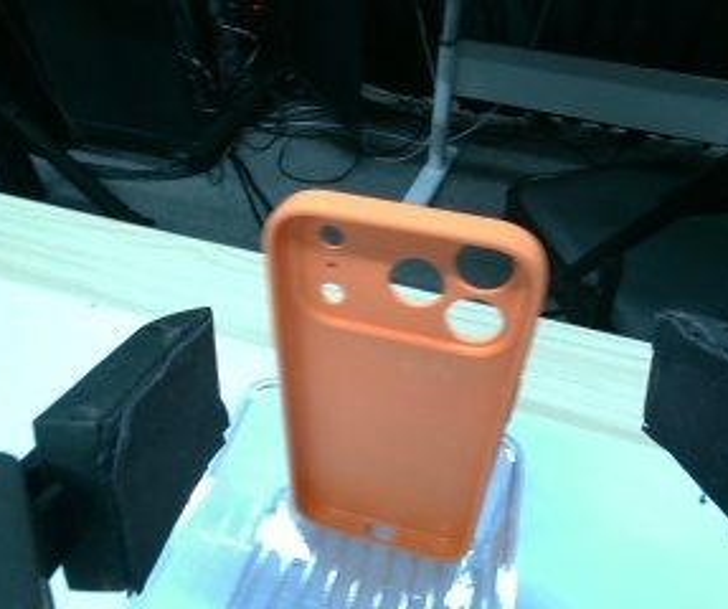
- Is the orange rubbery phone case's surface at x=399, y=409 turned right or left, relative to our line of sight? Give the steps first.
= Normal (right, down, forward): (-0.29, 0.59, -0.75)
Result: left
